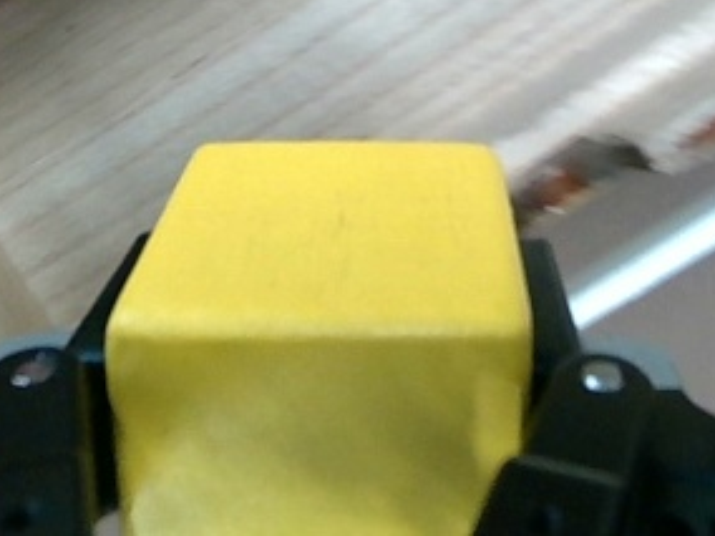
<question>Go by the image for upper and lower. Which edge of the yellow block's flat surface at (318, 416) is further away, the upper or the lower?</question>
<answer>The lower edge.</answer>
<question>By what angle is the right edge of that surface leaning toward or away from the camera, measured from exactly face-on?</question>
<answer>Toward the camera by 6 degrees.</answer>
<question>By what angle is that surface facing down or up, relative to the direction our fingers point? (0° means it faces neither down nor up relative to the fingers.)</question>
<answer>Down by 2 degrees.</answer>
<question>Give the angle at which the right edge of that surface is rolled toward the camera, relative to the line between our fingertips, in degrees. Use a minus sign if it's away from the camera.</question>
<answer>1</answer>
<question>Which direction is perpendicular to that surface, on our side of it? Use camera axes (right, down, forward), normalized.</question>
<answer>[-0.06, 0.47, -0.88]</answer>
